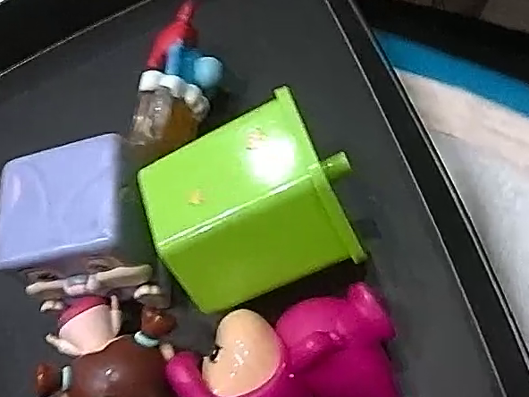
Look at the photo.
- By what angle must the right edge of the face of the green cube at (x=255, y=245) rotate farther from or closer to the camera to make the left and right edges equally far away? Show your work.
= Normal (right, down, forward): x=0.05, y=0.51, z=-0.86
Result: turn it 3° closer to the camera
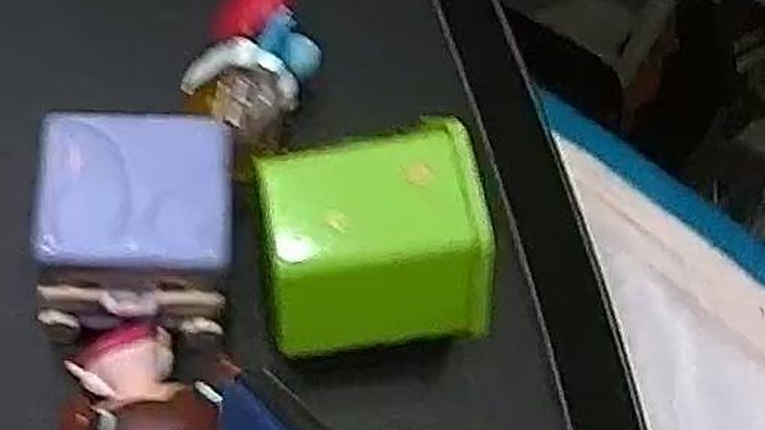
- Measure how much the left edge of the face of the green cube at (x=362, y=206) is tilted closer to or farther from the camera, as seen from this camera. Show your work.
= Normal (right, down, forward): x=0.07, y=-0.41, z=-0.91
Result: 4° closer
